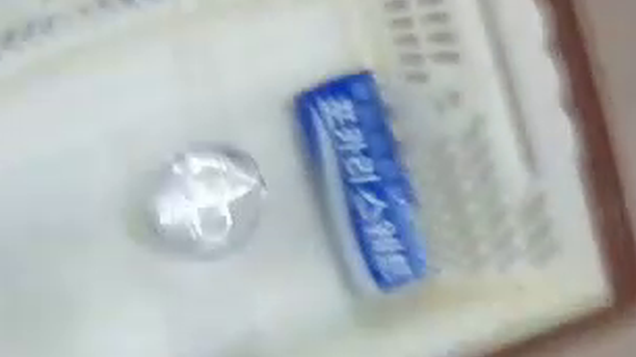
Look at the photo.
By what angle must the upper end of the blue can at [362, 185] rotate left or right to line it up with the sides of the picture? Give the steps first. Ends: upper [334, 76]; lower [393, 293]
Result: turn it right by 15 deg
